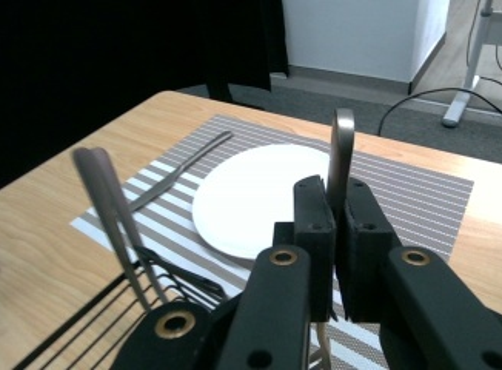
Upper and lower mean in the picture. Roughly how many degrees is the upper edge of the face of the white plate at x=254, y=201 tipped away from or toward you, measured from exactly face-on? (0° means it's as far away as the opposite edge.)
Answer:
45 deg away
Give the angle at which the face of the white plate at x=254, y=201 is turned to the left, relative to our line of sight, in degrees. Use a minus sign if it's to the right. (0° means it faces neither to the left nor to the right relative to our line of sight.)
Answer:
14
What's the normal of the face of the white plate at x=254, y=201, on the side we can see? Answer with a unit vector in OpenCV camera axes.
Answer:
(-0.18, -0.73, -0.66)
